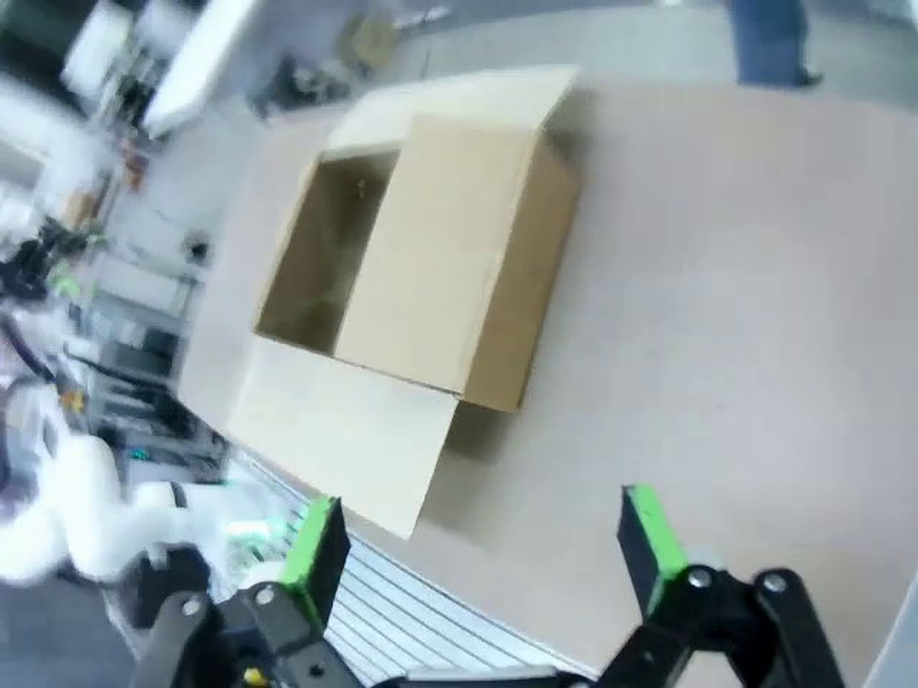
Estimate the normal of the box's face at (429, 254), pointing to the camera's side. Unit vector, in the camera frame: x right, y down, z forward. [-0.25, -0.15, -0.96]
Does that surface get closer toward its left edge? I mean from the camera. no
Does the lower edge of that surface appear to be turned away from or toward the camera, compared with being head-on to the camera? toward the camera
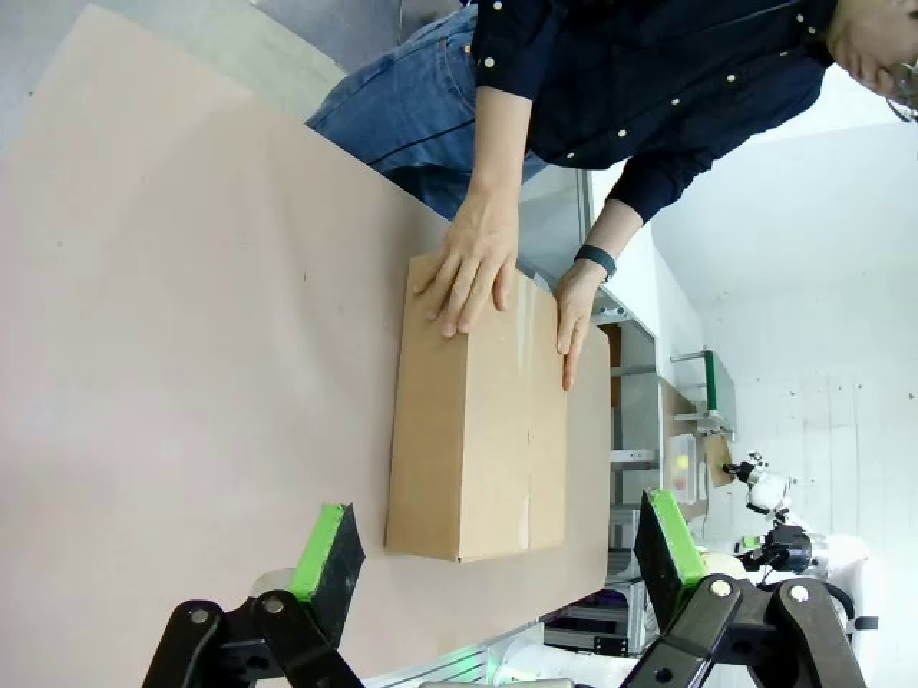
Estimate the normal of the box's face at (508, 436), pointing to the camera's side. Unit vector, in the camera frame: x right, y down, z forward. [0.80, -0.11, -0.59]
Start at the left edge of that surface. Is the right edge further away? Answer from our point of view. yes
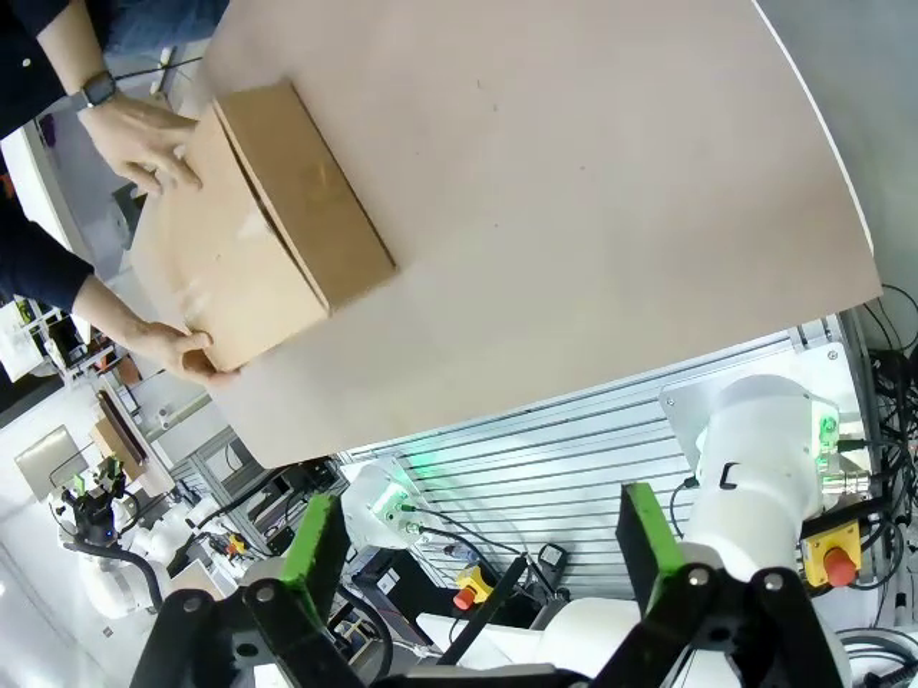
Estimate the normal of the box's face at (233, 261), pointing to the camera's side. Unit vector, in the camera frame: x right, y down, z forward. [-0.57, 0.47, -0.67]
